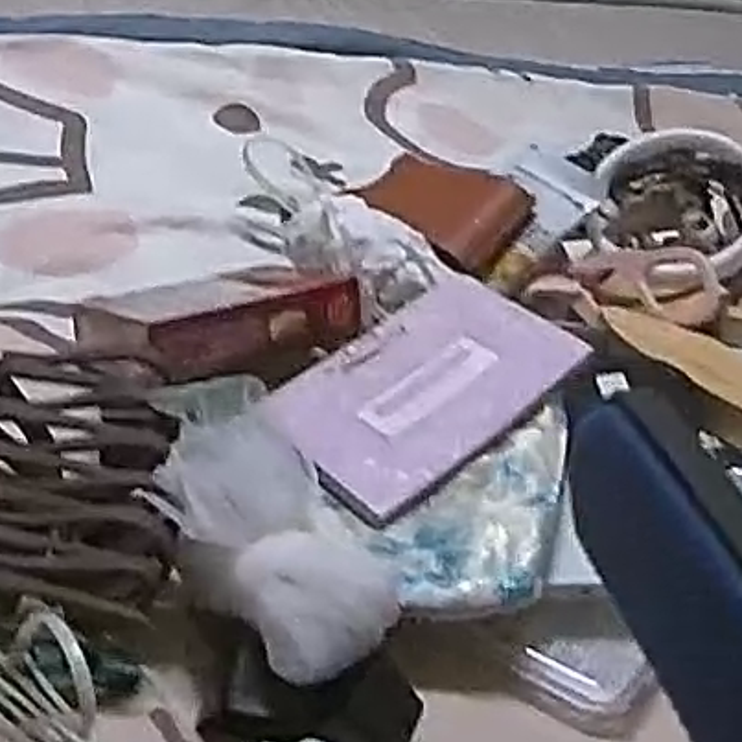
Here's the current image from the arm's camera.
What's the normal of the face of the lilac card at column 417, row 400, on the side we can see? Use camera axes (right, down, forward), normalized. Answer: x=-0.10, y=-0.74, z=-0.67
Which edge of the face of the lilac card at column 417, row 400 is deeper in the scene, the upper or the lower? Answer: upper
